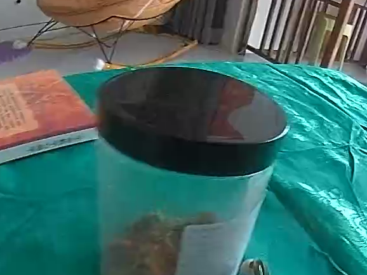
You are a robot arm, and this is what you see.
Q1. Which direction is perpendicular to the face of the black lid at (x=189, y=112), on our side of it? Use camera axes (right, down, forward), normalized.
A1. [0.14, -0.86, -0.50]

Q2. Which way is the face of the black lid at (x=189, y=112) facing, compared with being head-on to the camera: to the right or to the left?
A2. Right.

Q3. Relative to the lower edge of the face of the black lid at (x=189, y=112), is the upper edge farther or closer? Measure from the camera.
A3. Farther.

